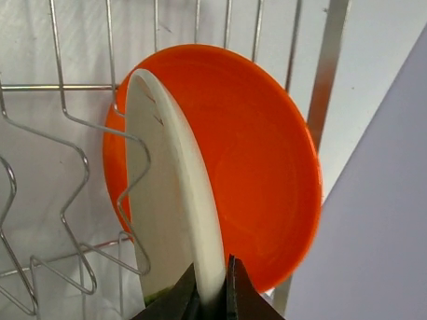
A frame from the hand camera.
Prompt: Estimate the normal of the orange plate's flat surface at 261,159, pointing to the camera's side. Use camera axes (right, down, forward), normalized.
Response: (-0.57, 0.23, -0.79)

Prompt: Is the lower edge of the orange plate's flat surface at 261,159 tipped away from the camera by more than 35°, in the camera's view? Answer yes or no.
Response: no

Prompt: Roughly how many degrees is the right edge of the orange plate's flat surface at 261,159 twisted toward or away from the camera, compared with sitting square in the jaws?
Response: 31° toward

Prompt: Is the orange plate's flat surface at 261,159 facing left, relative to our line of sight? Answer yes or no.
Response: yes

